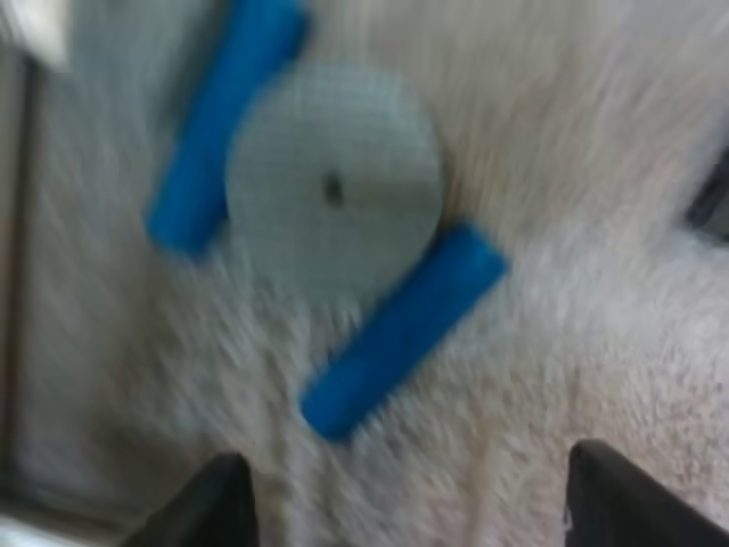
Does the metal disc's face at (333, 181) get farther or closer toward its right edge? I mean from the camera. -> closer
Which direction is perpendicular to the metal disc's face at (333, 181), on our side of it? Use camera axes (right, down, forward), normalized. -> x=-0.18, y=0.22, z=-0.96
